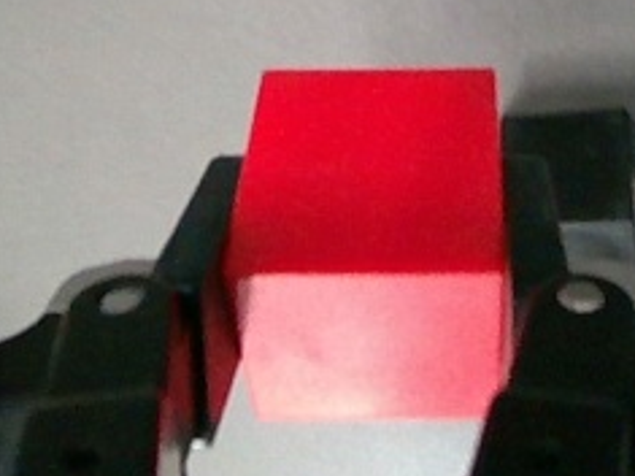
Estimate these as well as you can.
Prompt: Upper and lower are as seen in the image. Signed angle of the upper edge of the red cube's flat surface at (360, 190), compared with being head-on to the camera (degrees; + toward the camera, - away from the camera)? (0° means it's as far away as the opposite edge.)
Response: -39

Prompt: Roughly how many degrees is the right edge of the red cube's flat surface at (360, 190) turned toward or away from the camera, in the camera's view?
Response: Toward the camera by 4°

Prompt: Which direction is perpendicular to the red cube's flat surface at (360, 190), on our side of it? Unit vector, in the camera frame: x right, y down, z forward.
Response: [-0.09, -0.60, -0.80]

